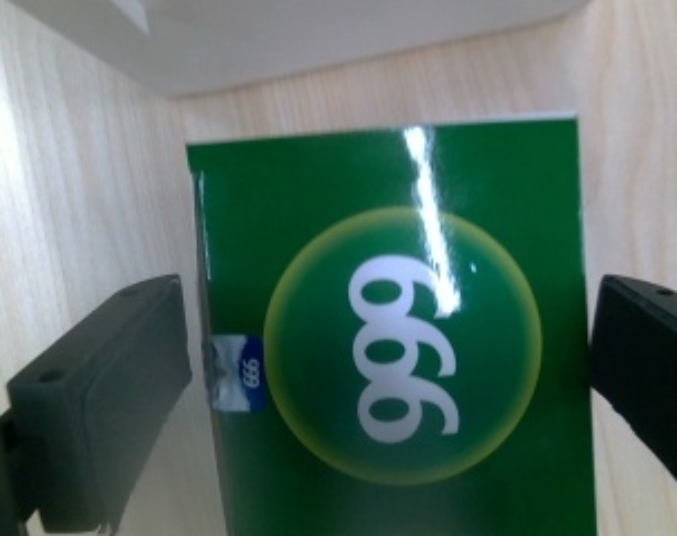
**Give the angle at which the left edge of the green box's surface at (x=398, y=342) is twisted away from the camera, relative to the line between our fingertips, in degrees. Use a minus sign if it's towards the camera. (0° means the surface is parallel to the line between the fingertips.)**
1

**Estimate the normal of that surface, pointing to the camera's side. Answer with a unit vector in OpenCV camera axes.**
[-0.02, 0.07, -1.00]

